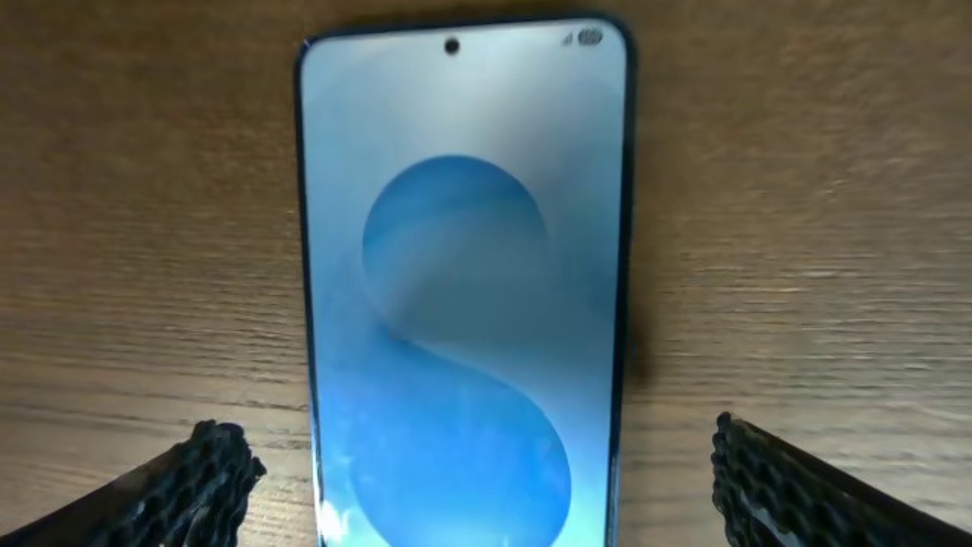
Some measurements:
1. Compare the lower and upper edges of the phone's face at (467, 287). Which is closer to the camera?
Upper
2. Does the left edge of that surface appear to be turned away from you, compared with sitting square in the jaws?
Yes
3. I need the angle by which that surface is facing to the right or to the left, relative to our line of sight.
Left by 13 degrees
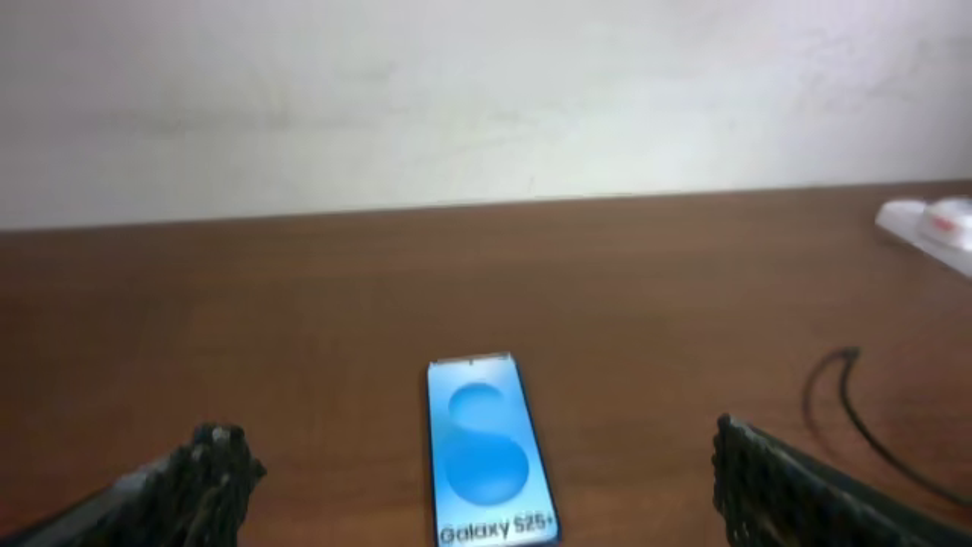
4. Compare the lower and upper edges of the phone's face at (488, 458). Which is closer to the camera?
Lower
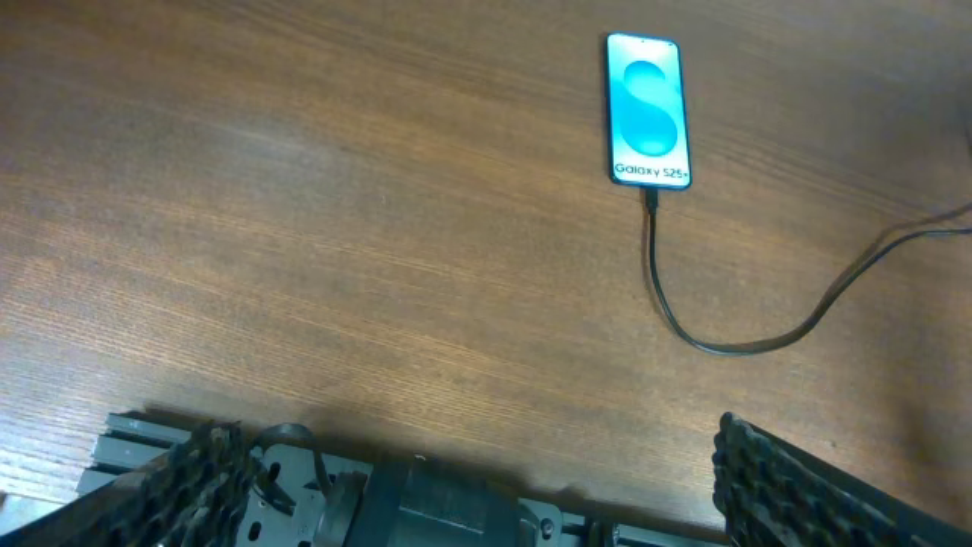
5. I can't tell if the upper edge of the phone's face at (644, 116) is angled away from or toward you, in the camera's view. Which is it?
Away
